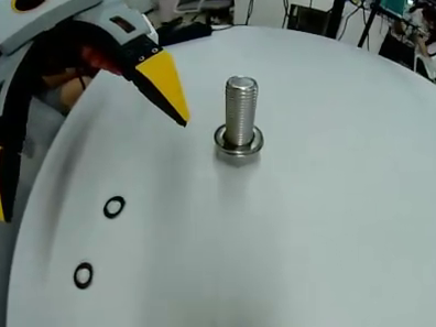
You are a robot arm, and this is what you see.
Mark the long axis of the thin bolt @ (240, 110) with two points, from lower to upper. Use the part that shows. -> (239, 145) and (241, 76)
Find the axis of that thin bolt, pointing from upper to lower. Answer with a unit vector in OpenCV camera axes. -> x=0.07, y=0.65, z=0.75
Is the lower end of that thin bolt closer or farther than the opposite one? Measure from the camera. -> farther
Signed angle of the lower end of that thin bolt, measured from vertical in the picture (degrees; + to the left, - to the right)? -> 1
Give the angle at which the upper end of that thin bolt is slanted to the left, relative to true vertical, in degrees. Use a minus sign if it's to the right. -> 1
